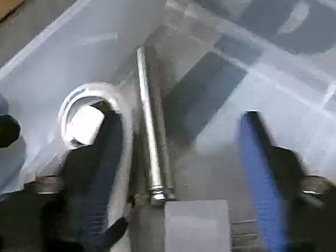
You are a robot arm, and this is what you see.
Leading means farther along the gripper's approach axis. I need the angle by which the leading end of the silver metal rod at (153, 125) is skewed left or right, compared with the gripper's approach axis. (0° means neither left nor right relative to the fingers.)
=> 11° left
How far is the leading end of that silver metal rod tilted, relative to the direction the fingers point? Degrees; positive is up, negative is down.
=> 35
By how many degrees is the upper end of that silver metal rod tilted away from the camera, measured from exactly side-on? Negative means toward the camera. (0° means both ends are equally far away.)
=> 27
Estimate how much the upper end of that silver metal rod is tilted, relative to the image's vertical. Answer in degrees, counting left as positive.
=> 7
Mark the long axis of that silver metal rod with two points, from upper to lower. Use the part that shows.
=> (144, 46) and (164, 203)
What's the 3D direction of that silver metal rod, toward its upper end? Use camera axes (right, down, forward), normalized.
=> [-0.13, -0.89, 0.43]
